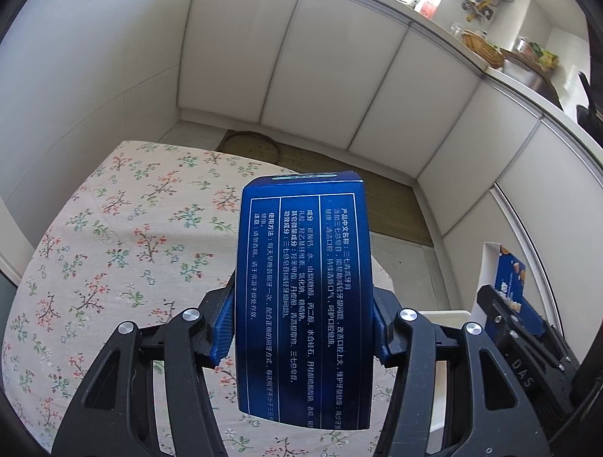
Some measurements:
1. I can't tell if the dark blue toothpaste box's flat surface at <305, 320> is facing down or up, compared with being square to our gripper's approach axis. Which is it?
Up
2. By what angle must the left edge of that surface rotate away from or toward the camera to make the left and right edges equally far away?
Turn it 7 degrees toward the camera
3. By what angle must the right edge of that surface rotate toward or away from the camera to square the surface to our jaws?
Turn it 9 degrees away from the camera
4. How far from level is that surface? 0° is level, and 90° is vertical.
30 degrees
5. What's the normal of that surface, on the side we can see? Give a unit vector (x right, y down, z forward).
[-0.14, -0.30, -0.94]
